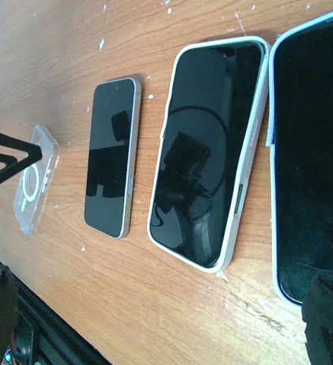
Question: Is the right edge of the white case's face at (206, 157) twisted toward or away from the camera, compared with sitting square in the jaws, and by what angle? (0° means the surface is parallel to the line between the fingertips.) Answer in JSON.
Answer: {"direction": "toward", "degrees": 45}

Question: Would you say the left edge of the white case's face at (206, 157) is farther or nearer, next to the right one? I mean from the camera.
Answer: farther

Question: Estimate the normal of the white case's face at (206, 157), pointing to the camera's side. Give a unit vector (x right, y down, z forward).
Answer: [-0.71, -0.02, -0.71]

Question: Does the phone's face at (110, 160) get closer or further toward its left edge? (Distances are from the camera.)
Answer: further

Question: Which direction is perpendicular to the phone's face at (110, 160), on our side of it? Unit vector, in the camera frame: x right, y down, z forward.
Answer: [-0.72, 0.00, -0.70]

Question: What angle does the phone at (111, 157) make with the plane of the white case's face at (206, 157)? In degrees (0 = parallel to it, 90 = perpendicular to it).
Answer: 1 deg

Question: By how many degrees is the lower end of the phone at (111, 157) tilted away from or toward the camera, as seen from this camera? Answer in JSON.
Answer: {"direction": "away", "degrees": 3}

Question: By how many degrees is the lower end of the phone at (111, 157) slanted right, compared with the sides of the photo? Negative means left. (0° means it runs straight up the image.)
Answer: -5

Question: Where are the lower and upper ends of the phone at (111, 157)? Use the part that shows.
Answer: (105, 237) and (119, 76)

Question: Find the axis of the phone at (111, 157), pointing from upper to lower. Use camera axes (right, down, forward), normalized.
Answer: [-0.10, 0.99, 0.11]

